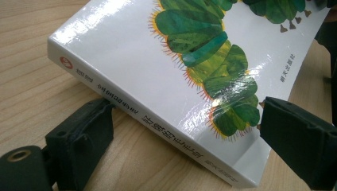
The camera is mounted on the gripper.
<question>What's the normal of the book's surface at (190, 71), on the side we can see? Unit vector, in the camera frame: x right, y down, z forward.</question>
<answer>x=0.35, y=-0.24, z=-0.91</answer>
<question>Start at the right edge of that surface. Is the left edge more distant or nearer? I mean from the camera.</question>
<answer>Nearer.</answer>
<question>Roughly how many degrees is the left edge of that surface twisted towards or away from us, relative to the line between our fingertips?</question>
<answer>21° towards us.</answer>
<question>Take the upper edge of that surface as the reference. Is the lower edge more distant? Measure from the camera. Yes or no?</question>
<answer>No.</answer>
